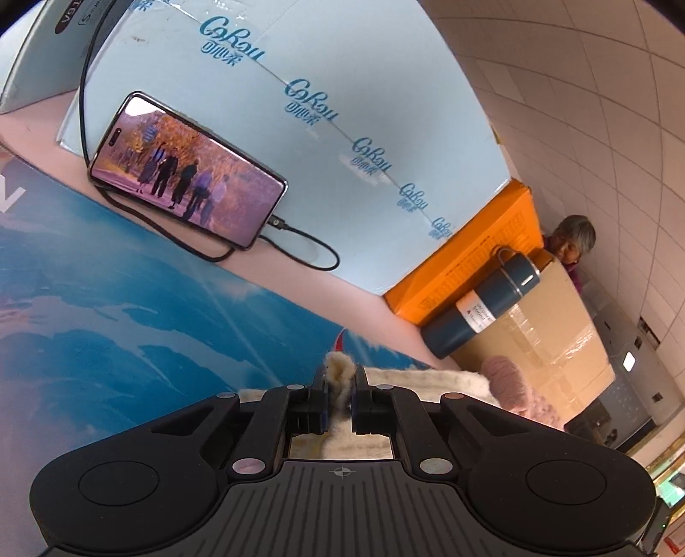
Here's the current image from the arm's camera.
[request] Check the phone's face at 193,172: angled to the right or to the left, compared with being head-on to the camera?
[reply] right
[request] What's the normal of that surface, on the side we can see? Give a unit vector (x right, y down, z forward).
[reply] [0.56, 0.43, -0.71]
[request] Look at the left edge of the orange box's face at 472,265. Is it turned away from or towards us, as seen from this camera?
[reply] towards
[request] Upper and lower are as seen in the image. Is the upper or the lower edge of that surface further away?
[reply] lower
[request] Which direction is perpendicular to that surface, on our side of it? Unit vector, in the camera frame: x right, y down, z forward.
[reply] [0.36, 0.66, -0.66]
